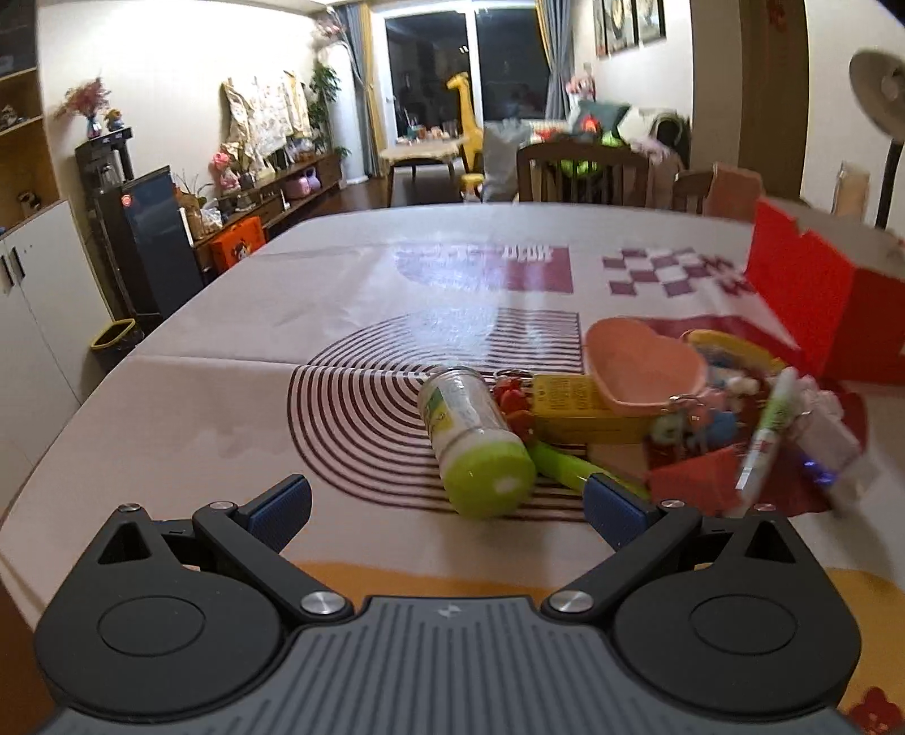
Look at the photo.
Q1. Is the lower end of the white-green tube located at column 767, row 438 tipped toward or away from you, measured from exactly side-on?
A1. toward me

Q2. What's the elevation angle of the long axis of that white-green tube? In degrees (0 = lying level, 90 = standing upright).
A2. 9 deg

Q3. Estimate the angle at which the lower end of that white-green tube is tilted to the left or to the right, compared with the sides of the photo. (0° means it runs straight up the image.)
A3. 20 deg to the left

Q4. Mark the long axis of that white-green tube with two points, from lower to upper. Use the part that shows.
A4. column 738, row 508 and column 790, row 366

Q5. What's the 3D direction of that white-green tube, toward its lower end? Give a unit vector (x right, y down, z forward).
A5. x=-0.70, y=0.58, z=-0.42

